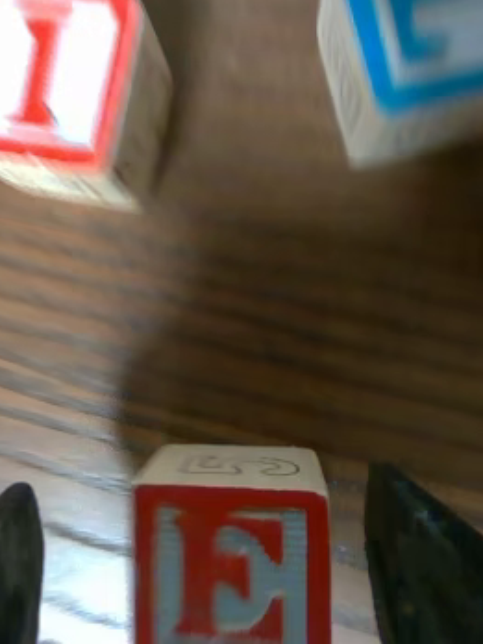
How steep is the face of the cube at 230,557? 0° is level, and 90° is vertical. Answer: 2 degrees
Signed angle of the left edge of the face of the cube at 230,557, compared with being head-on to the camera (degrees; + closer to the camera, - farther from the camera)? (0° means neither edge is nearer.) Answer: -4
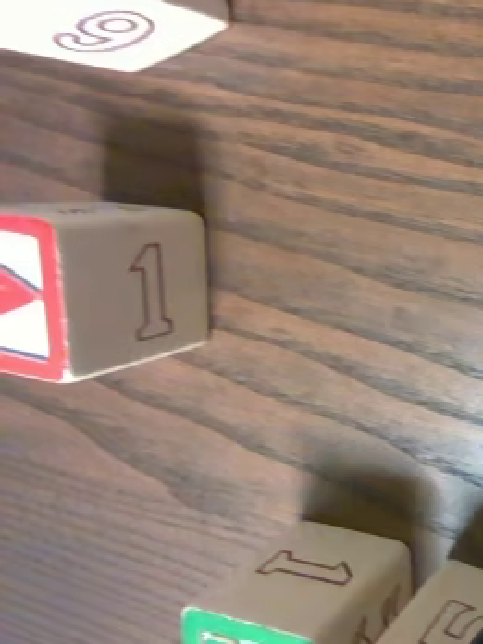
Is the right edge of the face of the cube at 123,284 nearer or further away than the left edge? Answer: further away
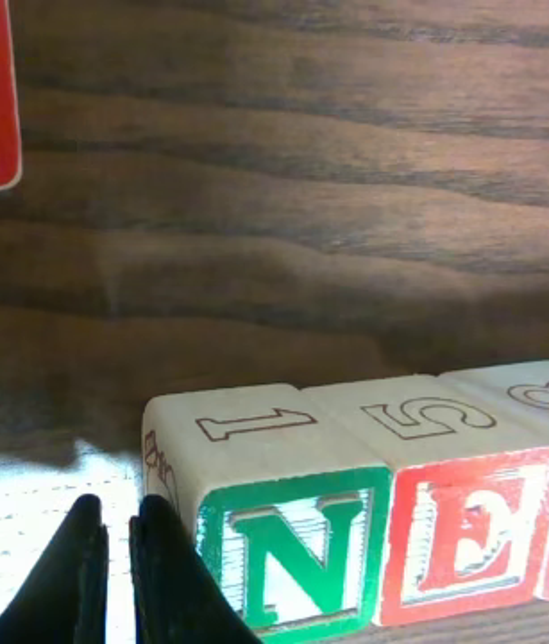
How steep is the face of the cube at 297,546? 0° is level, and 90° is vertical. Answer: 4 degrees
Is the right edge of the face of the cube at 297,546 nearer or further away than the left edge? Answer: further away
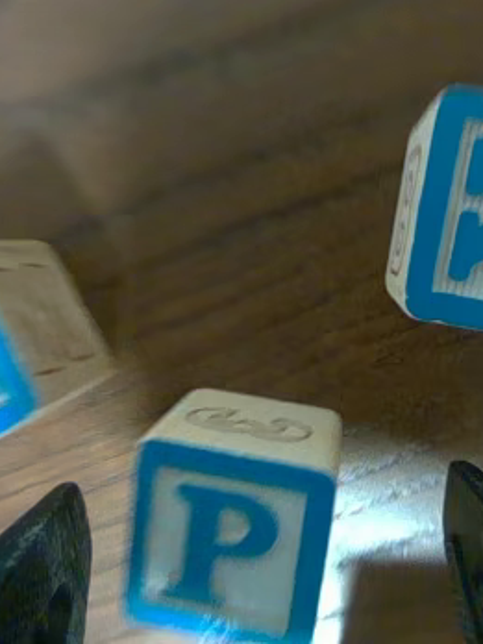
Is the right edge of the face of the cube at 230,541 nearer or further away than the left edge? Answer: nearer
